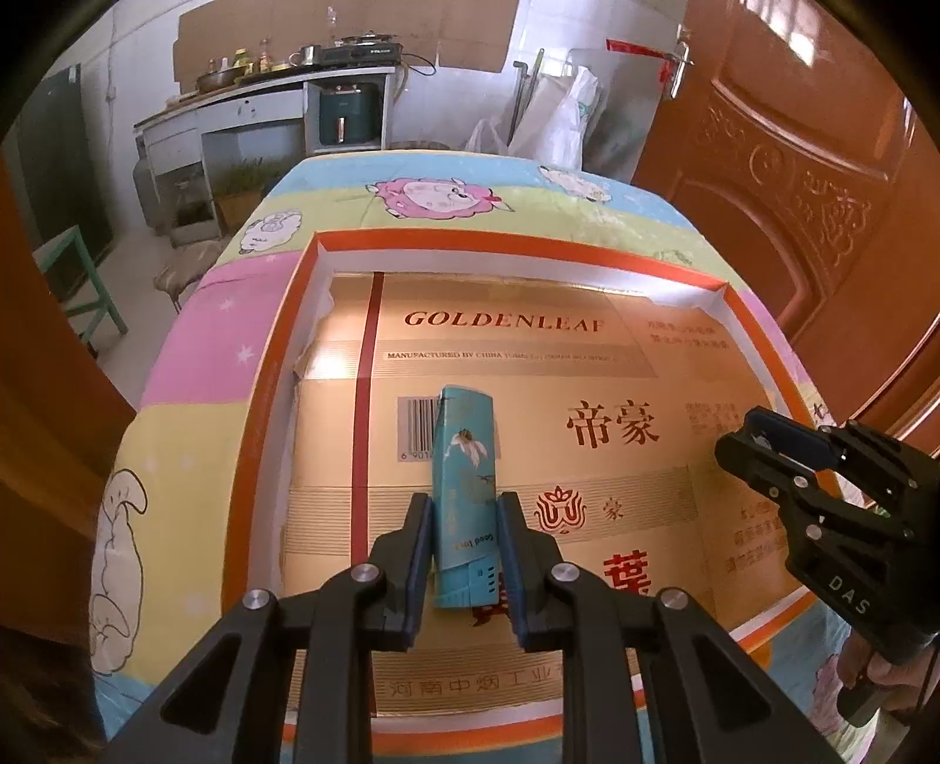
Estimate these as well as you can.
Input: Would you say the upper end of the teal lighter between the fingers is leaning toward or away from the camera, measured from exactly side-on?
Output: Away.
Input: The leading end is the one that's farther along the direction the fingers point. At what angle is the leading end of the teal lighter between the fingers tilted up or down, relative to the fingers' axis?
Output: Up by 44°.
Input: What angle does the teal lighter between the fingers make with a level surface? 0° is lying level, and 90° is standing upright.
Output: 5°.
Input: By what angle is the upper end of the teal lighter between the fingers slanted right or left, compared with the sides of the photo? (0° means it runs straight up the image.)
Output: Left by 1°.
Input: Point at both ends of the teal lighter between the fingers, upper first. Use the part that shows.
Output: (462,385) and (466,611)
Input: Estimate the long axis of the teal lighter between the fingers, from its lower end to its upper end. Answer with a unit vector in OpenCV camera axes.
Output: [-0.02, -0.82, 0.57]
